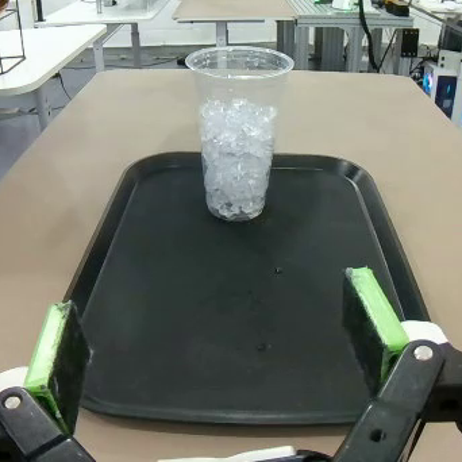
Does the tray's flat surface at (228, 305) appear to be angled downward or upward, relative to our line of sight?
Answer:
up
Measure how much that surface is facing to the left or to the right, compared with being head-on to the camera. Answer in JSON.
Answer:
{"direction": "none", "degrees": 0}
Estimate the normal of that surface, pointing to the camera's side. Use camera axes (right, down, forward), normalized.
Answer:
[0.00, -0.81, -0.59]
